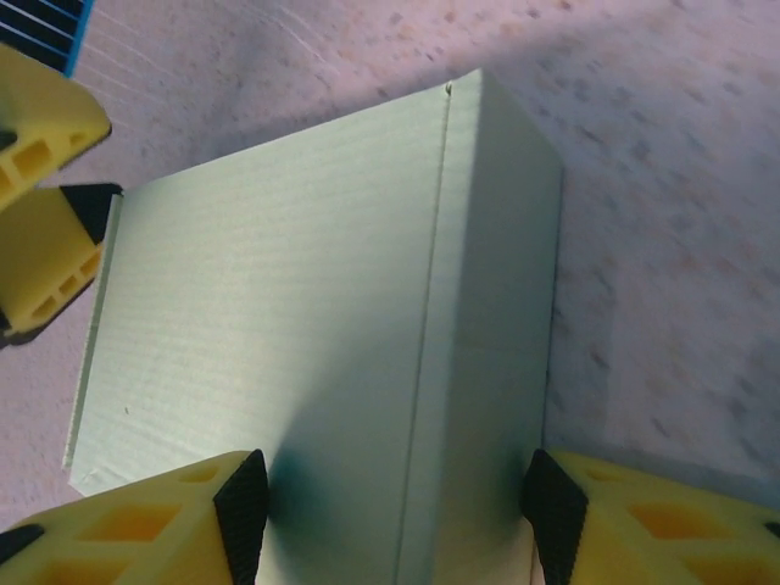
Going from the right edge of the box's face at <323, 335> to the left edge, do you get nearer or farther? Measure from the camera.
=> farther
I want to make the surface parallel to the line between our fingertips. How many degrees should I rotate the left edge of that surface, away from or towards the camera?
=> turn it towards the camera by 37 degrees
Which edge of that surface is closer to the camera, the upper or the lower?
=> the lower edge
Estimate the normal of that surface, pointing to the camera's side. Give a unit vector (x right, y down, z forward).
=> (-0.62, -0.20, -0.76)
